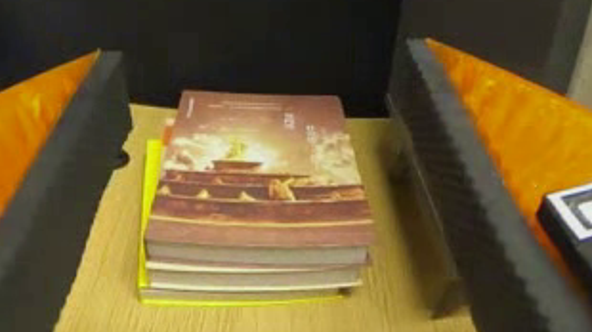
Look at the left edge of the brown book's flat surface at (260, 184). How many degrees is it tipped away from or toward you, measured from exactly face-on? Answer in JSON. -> {"direction": "toward", "degrees": 4}
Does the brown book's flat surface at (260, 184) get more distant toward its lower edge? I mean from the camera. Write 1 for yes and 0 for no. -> 0
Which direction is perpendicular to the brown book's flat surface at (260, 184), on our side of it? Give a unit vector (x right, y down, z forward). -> (0.07, -0.74, -0.66)
